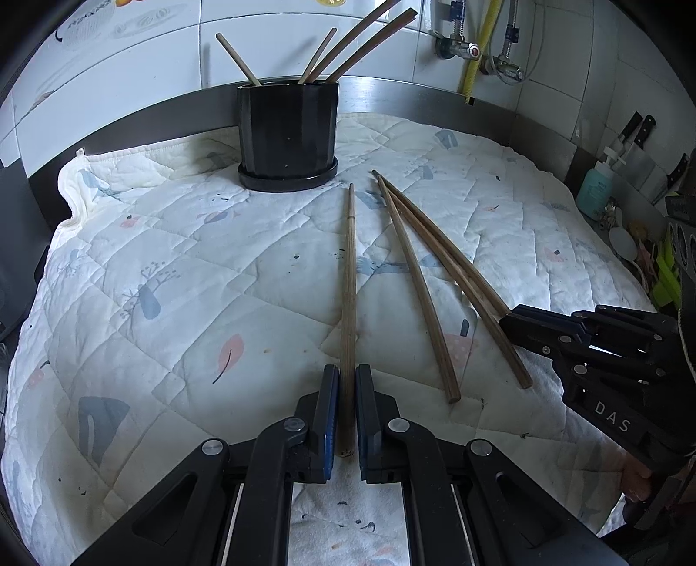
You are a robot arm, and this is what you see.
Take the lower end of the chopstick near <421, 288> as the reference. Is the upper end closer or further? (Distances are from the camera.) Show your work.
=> Ends: upper <378, 177>; lower <454, 402>
Axis, lower to upper (right, down, forward): [-0.08, -0.73, 0.68]
Result: further
